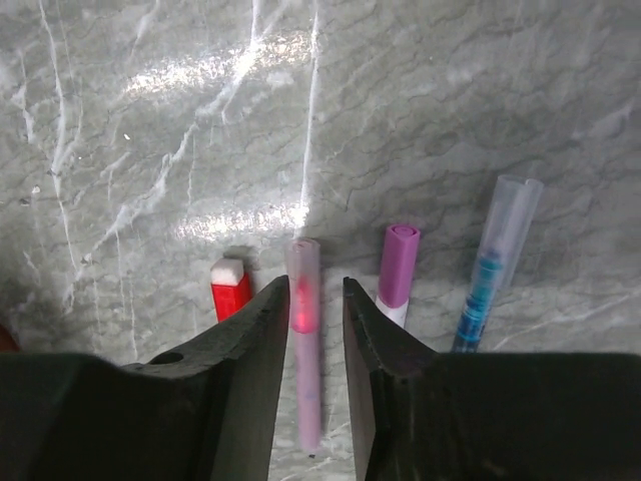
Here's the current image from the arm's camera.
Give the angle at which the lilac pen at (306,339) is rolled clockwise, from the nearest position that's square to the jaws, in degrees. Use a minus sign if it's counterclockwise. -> 0
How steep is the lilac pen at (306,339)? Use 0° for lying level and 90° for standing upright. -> 2 degrees
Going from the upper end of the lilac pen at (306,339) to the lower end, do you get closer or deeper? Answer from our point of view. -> deeper
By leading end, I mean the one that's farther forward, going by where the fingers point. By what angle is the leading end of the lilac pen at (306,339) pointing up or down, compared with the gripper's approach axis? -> up by 68 degrees
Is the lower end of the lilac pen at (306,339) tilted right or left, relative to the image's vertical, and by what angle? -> right by 2 degrees
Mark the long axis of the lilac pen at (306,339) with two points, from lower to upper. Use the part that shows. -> (311,454) and (302,237)
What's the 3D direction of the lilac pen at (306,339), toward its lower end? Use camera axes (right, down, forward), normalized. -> x=0.01, y=0.88, z=0.47
